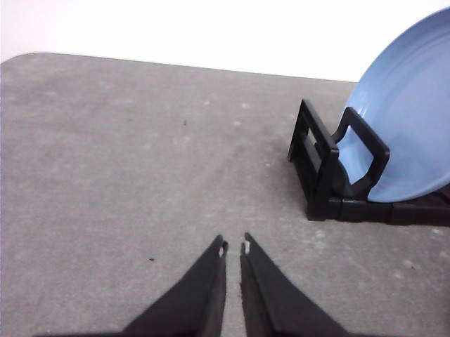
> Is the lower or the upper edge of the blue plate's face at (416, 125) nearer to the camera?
lower
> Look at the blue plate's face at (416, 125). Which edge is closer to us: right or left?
right
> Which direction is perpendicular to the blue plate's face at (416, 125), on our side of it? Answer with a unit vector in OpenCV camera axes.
[-0.90, -0.36, -0.26]
